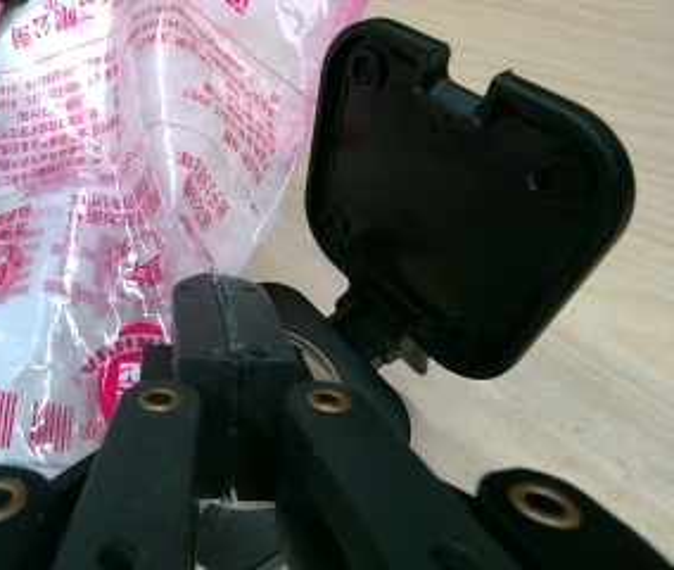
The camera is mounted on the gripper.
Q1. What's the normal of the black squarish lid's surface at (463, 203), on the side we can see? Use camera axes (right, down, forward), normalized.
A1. x=-0.78, y=0.42, z=-0.47

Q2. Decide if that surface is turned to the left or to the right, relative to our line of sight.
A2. left

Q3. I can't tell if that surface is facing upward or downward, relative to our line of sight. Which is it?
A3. down

